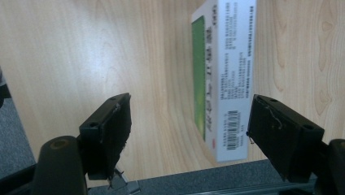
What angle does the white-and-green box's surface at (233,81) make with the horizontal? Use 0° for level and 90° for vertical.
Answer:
3 degrees.
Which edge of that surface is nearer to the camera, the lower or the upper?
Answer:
The upper edge.
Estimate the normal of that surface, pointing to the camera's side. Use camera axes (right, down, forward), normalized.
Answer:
(0.05, 0.26, -0.96)
